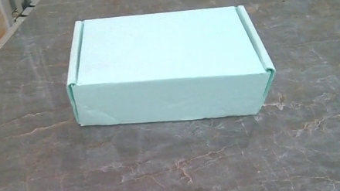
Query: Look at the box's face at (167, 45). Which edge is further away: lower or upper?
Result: the upper edge
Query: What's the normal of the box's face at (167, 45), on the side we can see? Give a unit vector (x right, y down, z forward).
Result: [0.04, -0.78, -0.63]
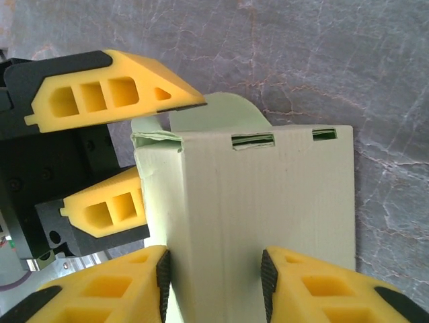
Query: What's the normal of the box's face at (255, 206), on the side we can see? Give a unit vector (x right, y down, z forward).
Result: [0.59, 0.02, -0.81]
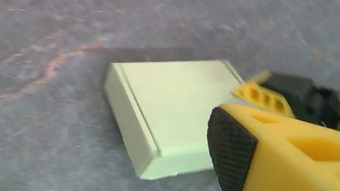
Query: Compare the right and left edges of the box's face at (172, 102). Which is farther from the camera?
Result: the right edge
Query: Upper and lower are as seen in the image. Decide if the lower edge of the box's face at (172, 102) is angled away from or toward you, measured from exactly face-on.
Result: toward me
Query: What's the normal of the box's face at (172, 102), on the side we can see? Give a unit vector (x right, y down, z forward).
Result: [0.38, -0.64, -0.67]
